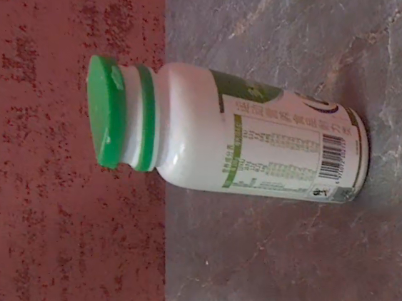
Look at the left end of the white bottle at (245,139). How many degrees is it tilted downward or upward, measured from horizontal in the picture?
upward by 12 degrees
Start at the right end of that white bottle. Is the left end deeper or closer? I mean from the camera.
closer
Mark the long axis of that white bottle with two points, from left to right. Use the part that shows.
(86,106) and (367,164)
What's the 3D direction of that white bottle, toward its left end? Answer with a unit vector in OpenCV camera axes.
(-0.98, -0.11, -0.17)
